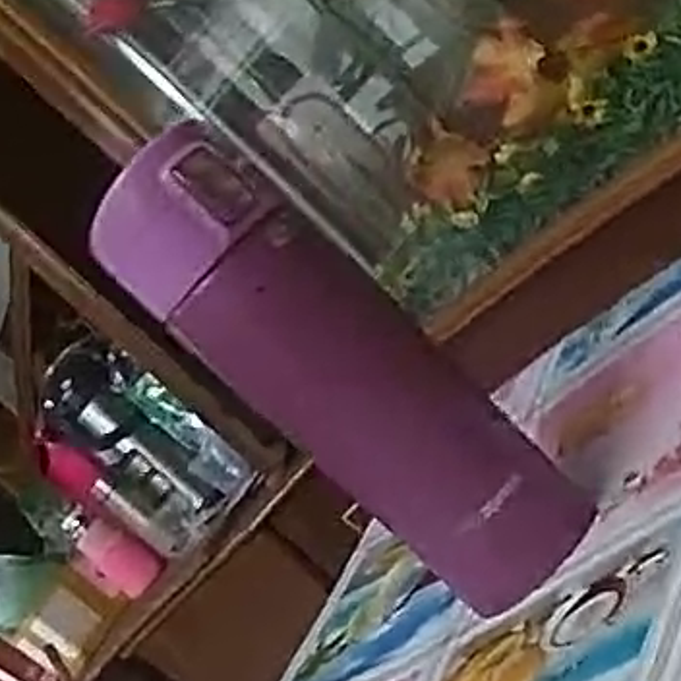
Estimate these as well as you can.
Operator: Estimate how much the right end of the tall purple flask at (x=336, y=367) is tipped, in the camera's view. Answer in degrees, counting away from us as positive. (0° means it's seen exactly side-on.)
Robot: 7
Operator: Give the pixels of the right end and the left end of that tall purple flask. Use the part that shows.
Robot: (x=551, y=574) and (x=124, y=168)
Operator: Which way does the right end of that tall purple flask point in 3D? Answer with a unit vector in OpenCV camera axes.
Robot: x=0.71, y=0.70, z=0.09
